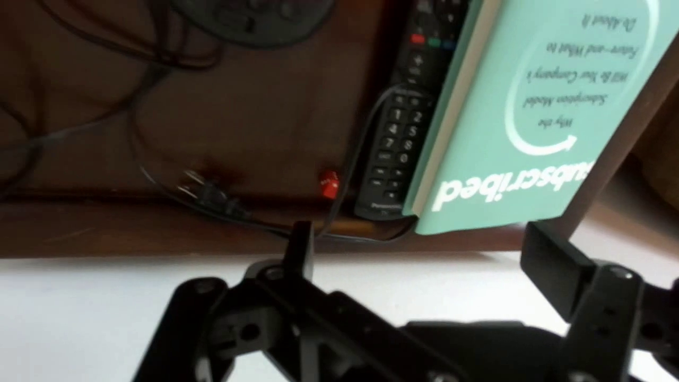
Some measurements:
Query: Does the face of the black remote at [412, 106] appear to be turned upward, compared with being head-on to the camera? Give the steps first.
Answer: Normal (right, down, forward): x=0.17, y=0.58, z=-0.80
Result: No
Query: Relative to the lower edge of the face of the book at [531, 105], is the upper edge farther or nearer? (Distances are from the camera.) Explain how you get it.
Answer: Normal (right, down, forward): x=0.33, y=0.57, z=-0.75
Result: Nearer
